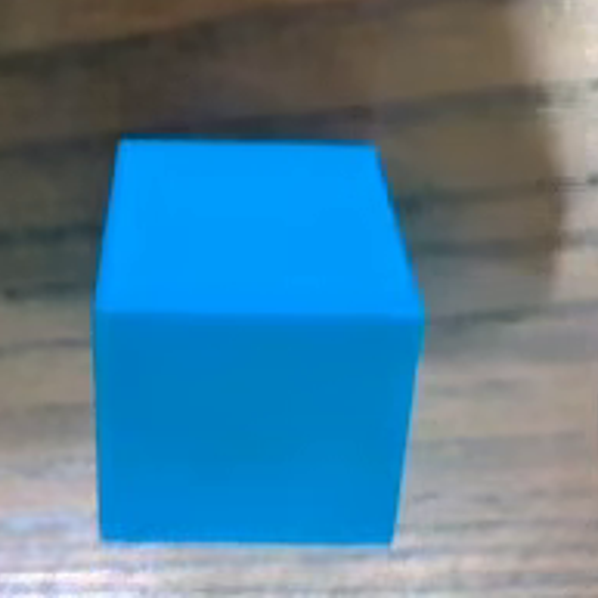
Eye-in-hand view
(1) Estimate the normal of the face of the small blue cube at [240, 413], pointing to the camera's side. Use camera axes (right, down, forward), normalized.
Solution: (0.08, 0.56, -0.82)
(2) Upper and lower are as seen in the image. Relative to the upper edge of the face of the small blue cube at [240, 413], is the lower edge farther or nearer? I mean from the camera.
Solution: Farther.
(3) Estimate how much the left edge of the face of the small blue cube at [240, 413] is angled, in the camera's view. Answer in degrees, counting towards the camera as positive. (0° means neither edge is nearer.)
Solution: 2
